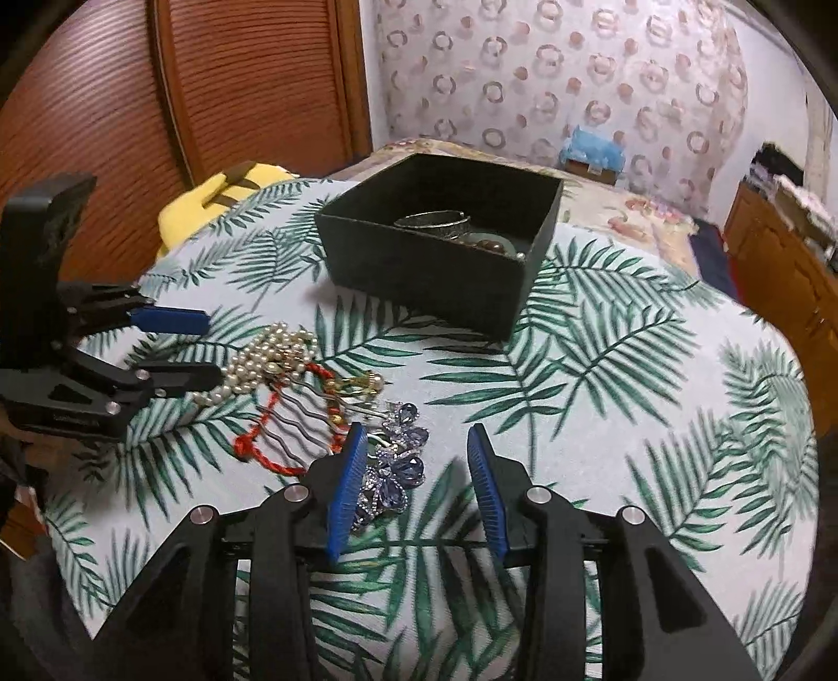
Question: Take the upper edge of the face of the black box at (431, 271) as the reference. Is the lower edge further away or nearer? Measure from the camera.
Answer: further away

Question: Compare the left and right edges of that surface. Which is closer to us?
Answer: the right edge

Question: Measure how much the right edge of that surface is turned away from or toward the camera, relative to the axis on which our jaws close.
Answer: toward the camera by 29 degrees

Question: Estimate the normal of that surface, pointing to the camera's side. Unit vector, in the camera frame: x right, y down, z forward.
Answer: [-0.48, 0.69, -0.54]

